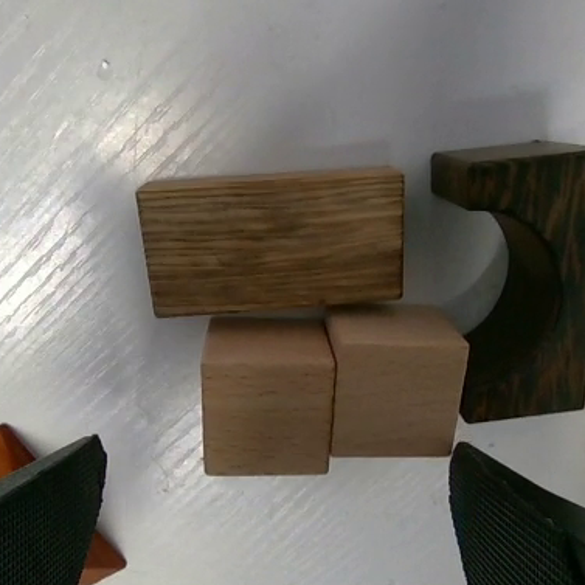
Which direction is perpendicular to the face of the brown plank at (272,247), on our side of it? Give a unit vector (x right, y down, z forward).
[0.07, 0.27, -0.96]
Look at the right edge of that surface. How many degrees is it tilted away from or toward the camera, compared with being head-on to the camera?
3° away
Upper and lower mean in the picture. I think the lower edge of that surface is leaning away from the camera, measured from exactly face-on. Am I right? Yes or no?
yes
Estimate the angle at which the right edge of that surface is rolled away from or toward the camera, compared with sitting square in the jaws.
5° away
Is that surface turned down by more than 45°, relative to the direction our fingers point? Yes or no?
no
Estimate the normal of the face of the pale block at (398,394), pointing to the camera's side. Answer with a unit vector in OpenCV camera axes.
[0.03, 0.21, -0.98]
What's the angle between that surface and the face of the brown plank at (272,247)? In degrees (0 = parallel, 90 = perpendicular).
4°
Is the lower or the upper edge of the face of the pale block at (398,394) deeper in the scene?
lower
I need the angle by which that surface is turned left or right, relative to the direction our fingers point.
3° right
